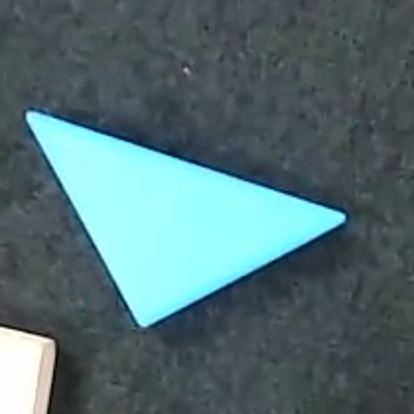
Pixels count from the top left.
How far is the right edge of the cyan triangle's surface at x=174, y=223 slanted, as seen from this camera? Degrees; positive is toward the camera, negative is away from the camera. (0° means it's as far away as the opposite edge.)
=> 7
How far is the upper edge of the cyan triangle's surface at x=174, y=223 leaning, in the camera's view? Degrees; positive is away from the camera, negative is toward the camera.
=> 3
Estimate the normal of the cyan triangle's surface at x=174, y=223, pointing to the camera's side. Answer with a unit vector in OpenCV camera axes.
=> (-0.09, -0.06, -0.99)
